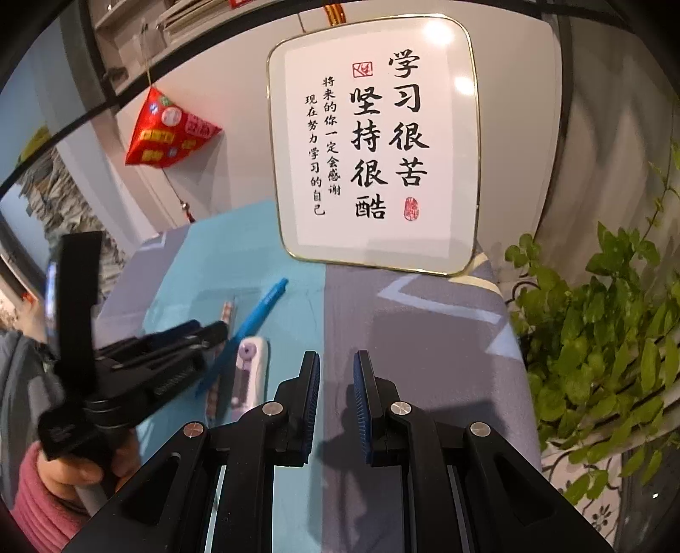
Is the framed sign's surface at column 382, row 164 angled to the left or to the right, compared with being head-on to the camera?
left
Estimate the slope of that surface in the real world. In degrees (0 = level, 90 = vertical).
64°
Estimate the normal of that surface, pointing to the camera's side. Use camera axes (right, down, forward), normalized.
[-0.38, 0.40, -0.83]
